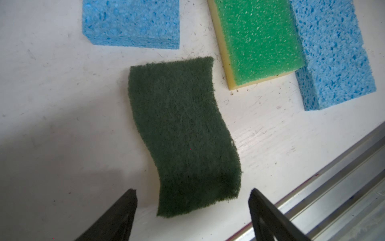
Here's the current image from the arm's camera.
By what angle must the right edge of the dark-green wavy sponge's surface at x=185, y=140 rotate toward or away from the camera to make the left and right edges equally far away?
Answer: Turn it toward the camera by 6°
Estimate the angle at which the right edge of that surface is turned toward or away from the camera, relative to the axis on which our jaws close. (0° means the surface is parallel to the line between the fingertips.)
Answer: Away from the camera by 8°
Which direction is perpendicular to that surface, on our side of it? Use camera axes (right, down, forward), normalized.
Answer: x=0.16, y=-0.03, z=-0.99
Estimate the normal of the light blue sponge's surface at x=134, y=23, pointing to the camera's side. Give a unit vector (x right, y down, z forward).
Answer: x=0.15, y=-0.02, z=-0.99
